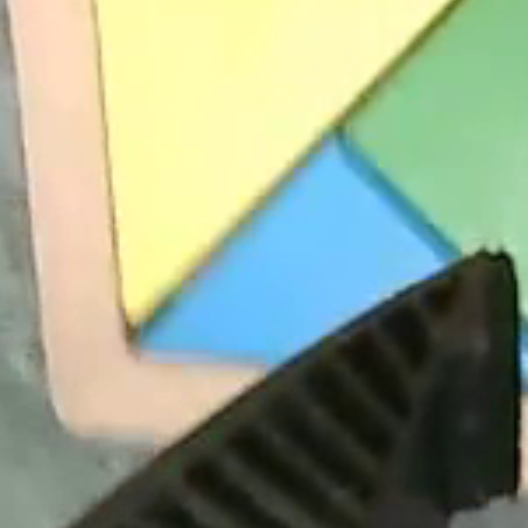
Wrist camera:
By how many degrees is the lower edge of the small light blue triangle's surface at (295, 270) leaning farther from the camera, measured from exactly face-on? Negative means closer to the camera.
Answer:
22
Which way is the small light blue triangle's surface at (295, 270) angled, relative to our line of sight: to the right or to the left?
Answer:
left
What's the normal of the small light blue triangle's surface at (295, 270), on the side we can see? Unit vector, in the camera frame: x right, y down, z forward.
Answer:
(-0.52, 0.32, -0.79)
